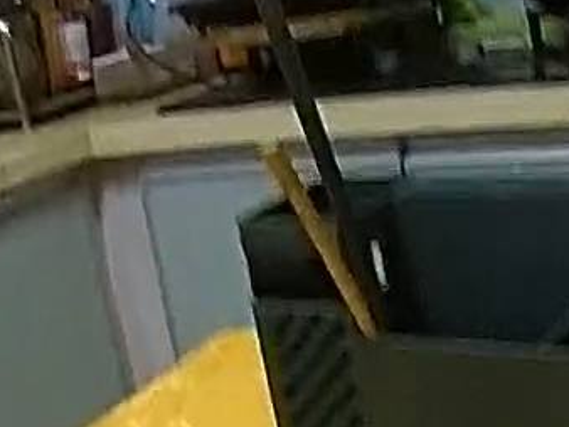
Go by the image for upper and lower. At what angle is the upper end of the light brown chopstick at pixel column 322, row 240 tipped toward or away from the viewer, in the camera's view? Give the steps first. Ends: upper column 269, row 144; lower column 376, row 335
Axis, lower to upper (right, down, forward): x=-0.45, y=-0.78, z=-0.43
Result: toward the viewer by 28 degrees
